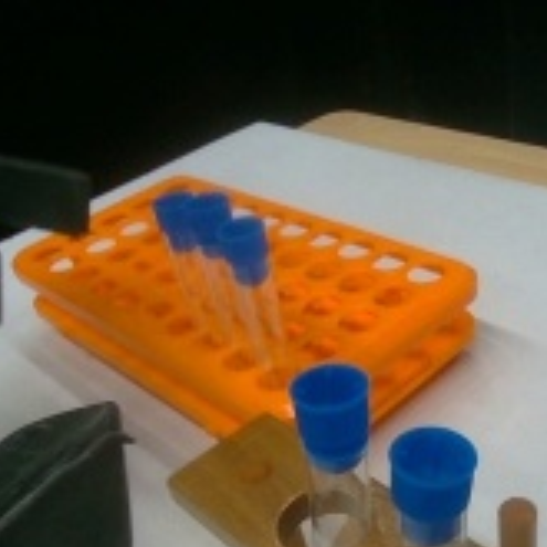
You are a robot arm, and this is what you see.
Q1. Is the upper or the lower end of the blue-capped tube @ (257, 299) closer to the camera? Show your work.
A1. Ends: upper (238, 218); lower (275, 378)
Axis, lower to upper (right, down, forward): [-0.15, -0.80, -0.58]
Result: The upper end

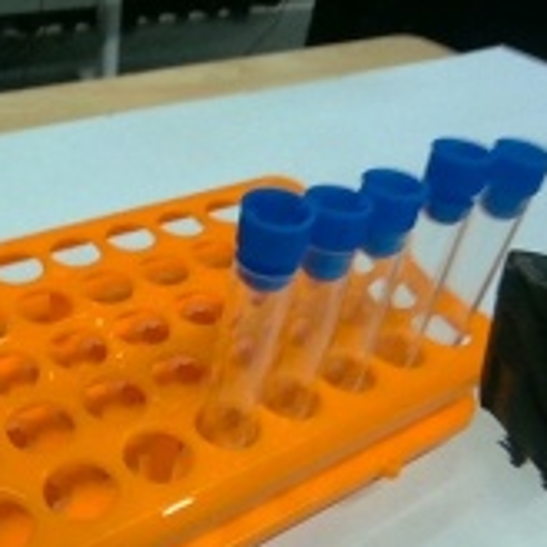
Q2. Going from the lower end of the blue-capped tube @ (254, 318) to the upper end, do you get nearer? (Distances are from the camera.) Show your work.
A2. Ends: upper (285, 191); lower (222, 446)
Axis, lower to upper (right, down, forward): [0.19, -0.73, -0.65]
Result: Yes

